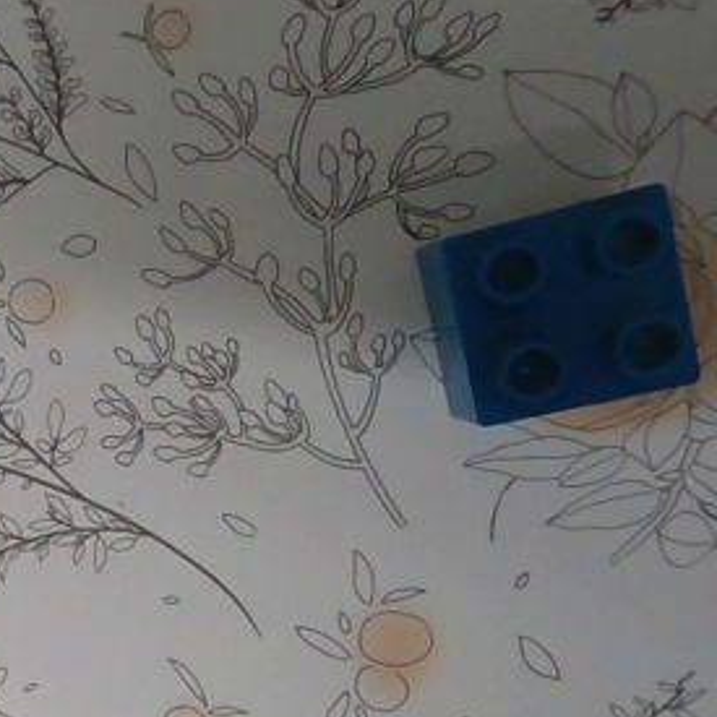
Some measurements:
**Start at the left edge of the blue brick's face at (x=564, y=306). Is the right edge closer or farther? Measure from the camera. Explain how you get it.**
Normal (right, down, forward): (0.11, 0.06, -0.99)
Result: farther

